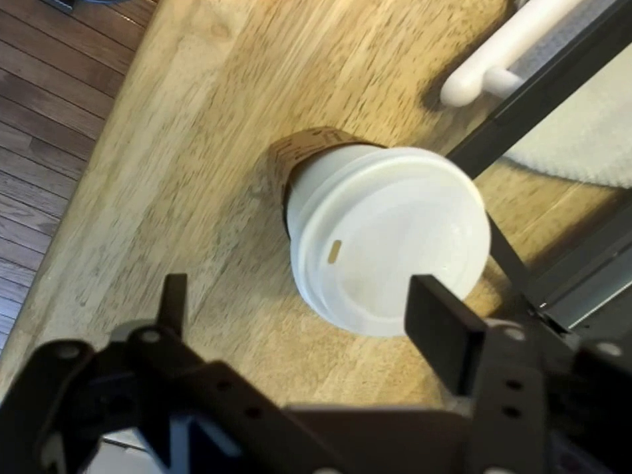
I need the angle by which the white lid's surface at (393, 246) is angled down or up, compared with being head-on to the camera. Down by 30 degrees
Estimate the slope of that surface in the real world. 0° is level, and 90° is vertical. 0 degrees
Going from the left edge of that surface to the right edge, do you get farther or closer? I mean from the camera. Farther
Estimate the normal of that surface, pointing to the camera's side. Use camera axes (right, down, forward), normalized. x=0.28, y=0.44, z=-0.86
